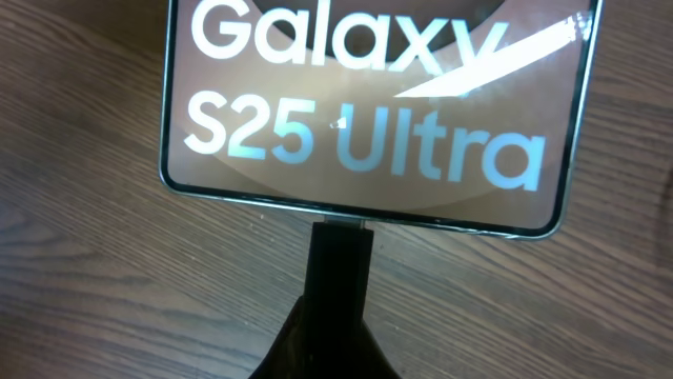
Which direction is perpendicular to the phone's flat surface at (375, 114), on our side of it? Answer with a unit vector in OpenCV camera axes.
(-0.11, 0.09, -0.99)
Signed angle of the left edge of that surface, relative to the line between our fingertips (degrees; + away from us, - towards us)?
6
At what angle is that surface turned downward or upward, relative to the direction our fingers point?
up by 19 degrees
